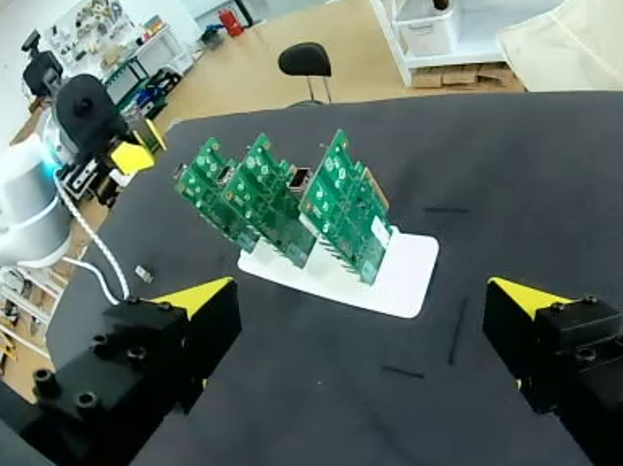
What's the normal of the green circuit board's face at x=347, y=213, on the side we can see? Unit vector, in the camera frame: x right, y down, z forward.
(0.77, 0.14, -0.62)
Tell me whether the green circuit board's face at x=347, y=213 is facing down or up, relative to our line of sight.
Down.
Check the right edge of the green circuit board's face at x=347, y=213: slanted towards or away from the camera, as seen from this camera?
Away from the camera.
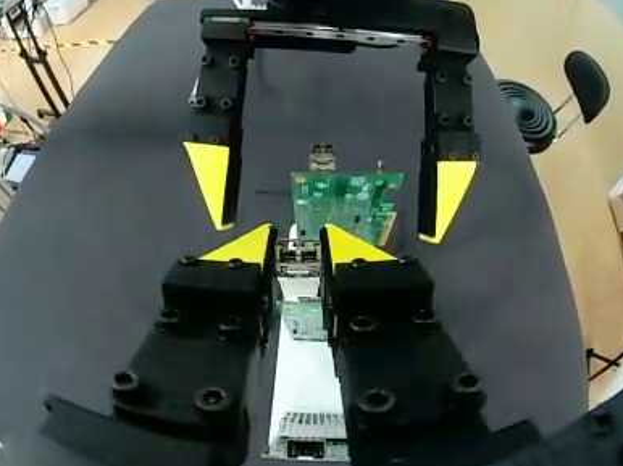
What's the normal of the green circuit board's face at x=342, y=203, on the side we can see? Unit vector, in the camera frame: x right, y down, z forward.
(-0.04, 0.87, -0.49)
